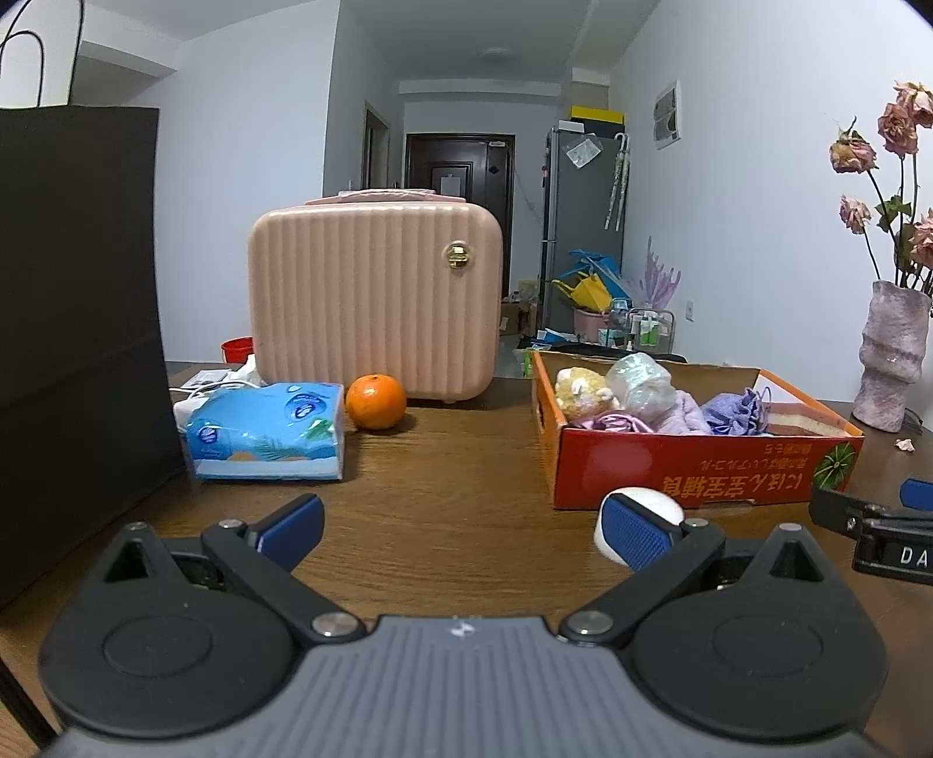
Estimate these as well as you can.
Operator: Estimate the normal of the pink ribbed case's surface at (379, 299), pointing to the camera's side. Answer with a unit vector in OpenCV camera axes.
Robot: (-0.03, 0.31, -0.95)
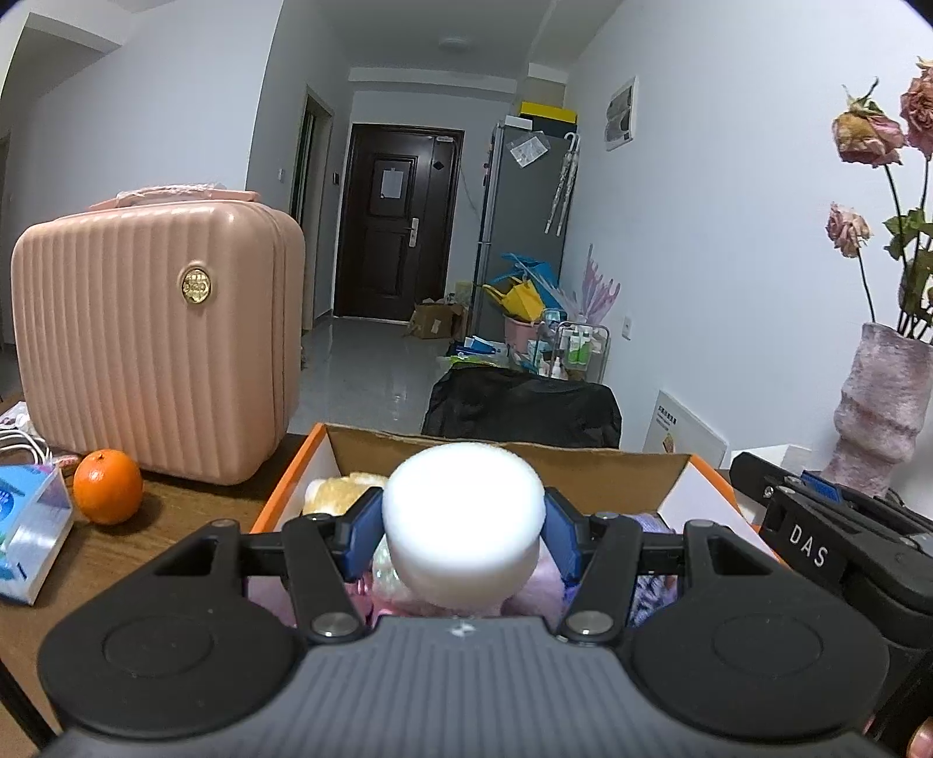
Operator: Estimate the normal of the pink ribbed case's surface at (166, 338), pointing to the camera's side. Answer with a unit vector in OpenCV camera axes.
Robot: (0.08, 0.32, -0.94)
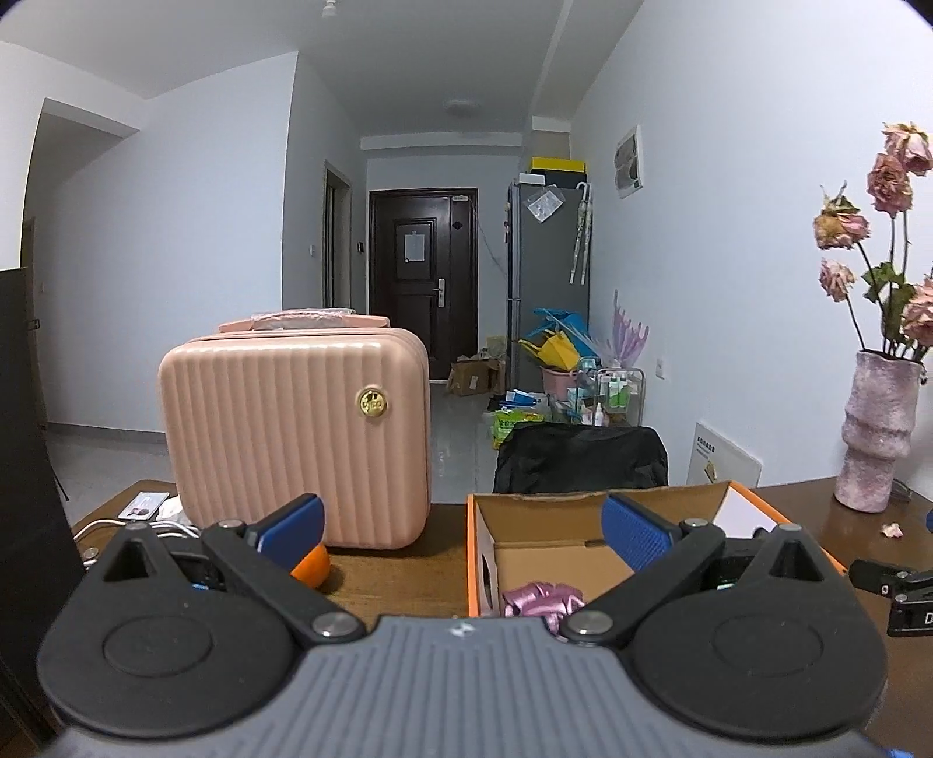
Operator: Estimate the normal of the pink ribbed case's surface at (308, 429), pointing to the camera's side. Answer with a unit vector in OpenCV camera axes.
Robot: (0.04, 0.20, -0.98)
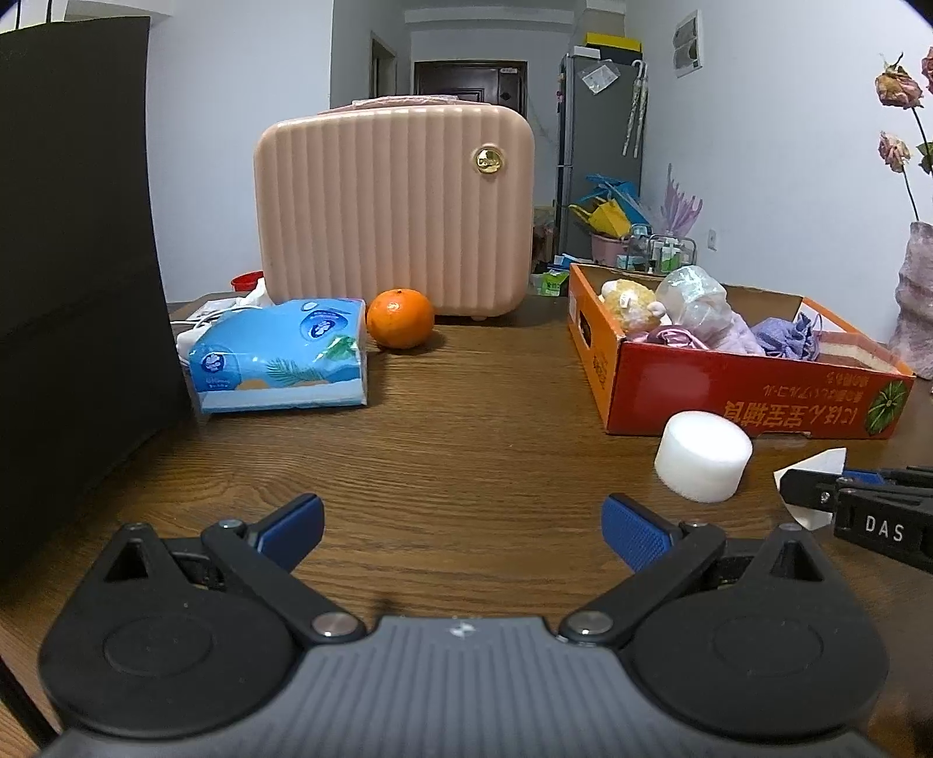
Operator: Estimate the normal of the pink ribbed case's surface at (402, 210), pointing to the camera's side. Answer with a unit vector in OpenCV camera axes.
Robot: (-0.05, 0.47, -0.88)
